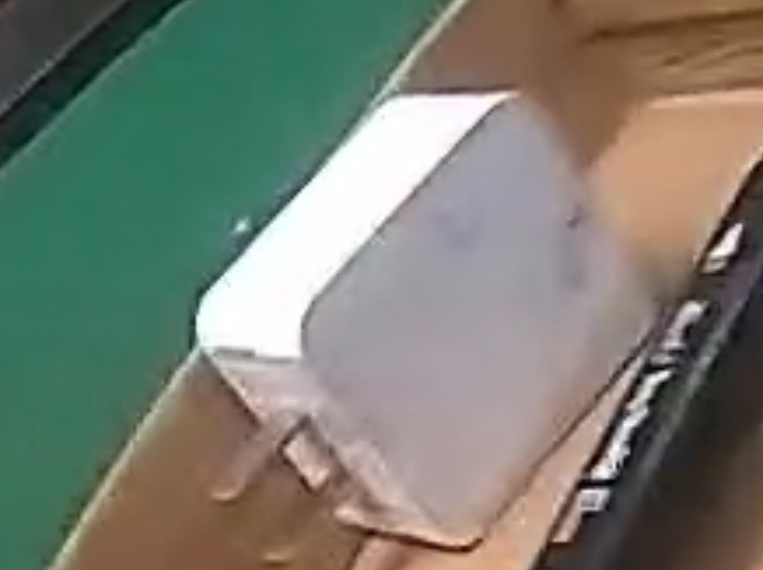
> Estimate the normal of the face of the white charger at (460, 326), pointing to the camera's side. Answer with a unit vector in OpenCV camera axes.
[0.58, 0.04, -0.81]
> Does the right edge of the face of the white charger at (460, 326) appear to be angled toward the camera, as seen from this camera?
Nope.
